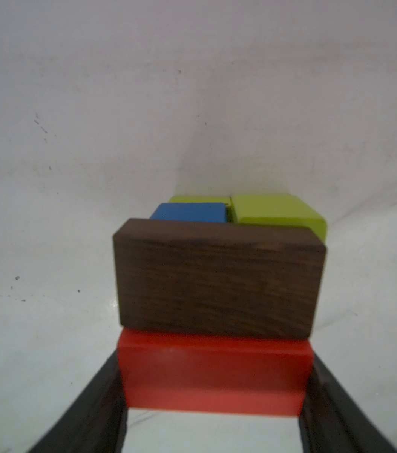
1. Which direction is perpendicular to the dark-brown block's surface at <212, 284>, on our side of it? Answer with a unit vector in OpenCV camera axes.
[-0.07, 0.34, -0.94]
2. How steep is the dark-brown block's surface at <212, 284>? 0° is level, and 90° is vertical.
1°.
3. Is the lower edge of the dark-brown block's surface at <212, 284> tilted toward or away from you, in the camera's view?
Away.
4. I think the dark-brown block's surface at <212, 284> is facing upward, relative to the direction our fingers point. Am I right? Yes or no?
Yes.
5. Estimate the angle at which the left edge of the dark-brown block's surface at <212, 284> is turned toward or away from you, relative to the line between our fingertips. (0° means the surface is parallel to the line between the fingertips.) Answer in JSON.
{"direction": "away", "degrees": 2}
